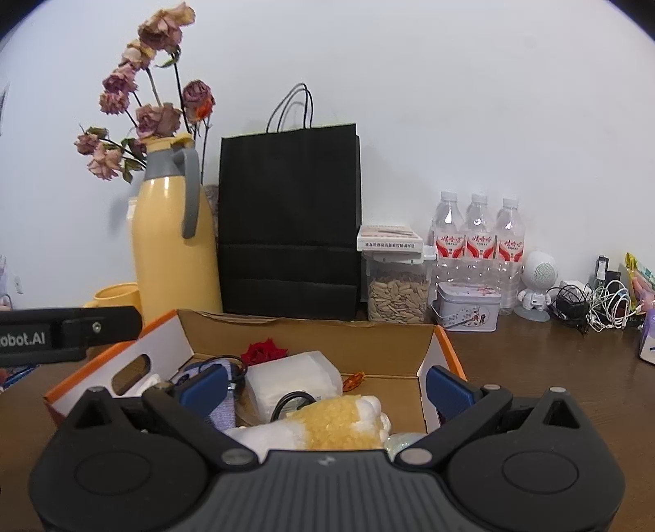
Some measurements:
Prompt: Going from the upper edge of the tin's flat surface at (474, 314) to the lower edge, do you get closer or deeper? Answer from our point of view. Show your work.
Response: Normal (right, down, forward): [-0.10, 0.14, -0.99]
Result: Deeper

